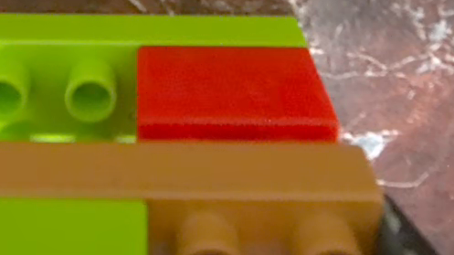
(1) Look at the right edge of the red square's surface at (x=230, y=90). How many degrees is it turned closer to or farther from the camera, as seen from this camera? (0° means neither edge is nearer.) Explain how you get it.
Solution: Normal (right, down, forward): x=0.08, y=-0.71, z=-0.70
Result: farther by 7°
